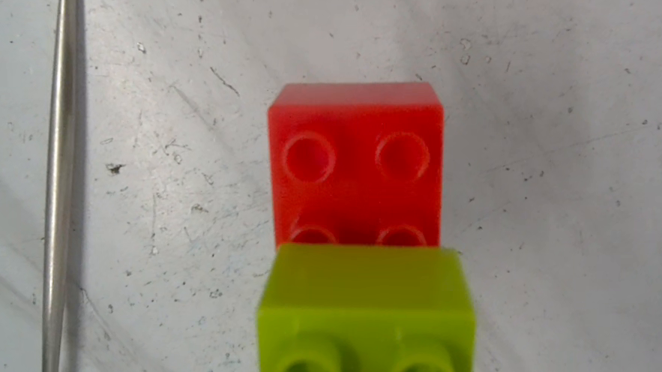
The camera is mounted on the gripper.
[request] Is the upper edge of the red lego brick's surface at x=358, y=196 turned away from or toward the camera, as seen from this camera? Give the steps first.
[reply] Normal (right, down, forward): [-0.03, 0.32, -0.95]
Result: toward
